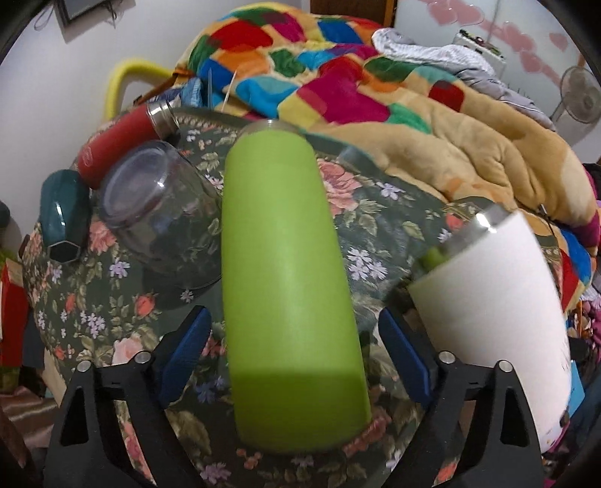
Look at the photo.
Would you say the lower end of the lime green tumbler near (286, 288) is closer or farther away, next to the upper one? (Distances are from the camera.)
closer

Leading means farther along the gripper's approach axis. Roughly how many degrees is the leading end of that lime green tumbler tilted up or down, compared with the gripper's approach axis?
up by 52°

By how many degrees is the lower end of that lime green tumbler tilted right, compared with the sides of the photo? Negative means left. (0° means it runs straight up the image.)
8

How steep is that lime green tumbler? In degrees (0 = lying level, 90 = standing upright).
1°

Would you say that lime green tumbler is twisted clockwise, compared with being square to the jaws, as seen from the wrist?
no

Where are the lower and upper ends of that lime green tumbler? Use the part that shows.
(310, 451) and (265, 122)

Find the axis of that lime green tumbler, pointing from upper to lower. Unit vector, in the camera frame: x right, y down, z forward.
(0.15, 0.90, -0.41)

